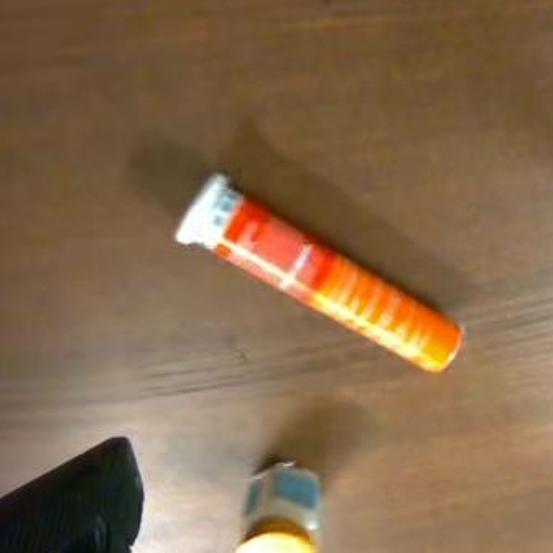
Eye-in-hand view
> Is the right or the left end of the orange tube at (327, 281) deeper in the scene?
right
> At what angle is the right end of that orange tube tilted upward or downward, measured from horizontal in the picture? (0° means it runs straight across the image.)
down by 29°
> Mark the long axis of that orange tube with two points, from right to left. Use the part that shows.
(456, 353) and (191, 205)
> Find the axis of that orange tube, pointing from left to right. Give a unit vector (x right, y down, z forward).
(0.87, 0.48, 0.11)
